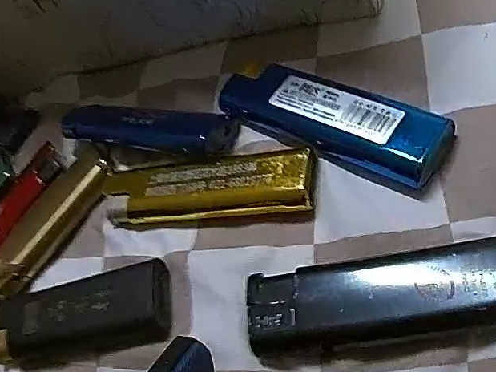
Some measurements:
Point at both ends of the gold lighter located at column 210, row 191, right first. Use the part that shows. column 316, row 177 and column 105, row 207
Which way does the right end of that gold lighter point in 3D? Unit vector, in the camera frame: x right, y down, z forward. [0.92, -0.12, -0.38]
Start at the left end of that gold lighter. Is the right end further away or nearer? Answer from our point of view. Nearer.
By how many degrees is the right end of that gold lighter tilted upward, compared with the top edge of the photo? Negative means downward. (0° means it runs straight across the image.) 8
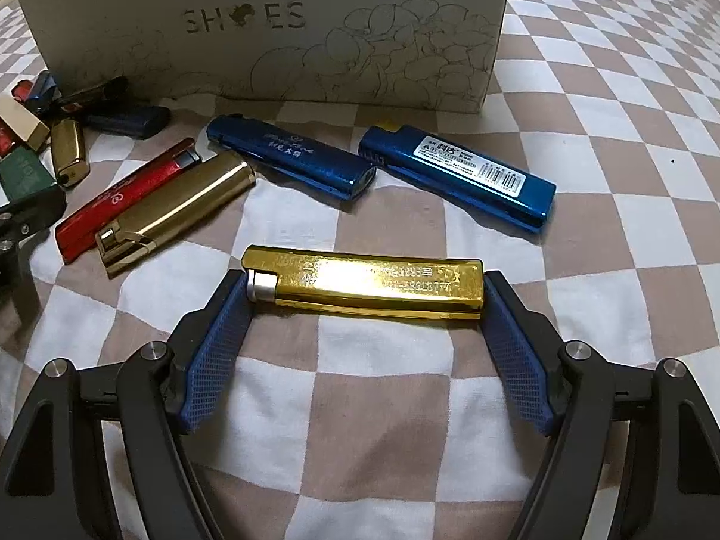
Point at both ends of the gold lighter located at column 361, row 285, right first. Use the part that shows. column 483, row 293 and column 240, row 270
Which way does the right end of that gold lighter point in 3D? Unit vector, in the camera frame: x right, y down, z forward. [0.99, 0.09, -0.10]
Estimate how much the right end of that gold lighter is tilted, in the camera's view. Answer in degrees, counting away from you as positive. -6
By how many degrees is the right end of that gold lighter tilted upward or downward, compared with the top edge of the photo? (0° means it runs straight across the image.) Down by 5 deg.
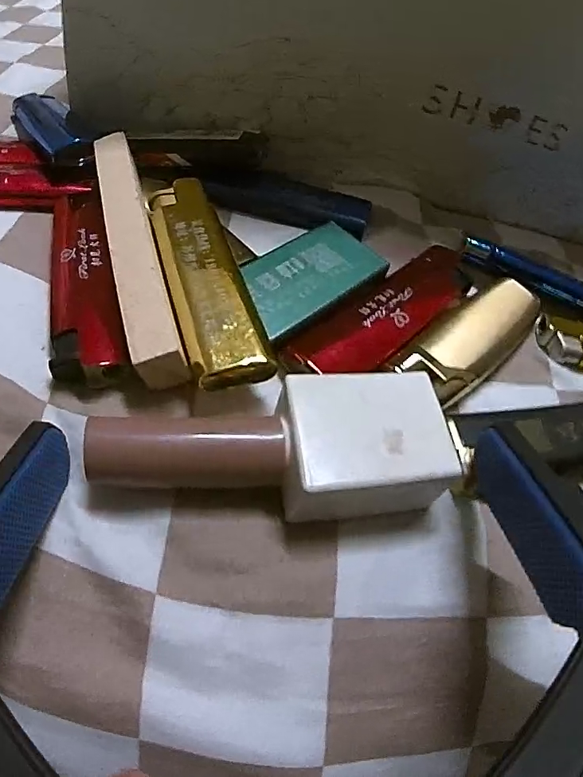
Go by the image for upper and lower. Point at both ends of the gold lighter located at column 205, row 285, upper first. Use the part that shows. column 170, row 182 and column 242, row 388
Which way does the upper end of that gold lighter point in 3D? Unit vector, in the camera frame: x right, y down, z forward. [-0.35, -0.83, 0.42]
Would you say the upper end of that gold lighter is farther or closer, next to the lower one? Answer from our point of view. Farther.
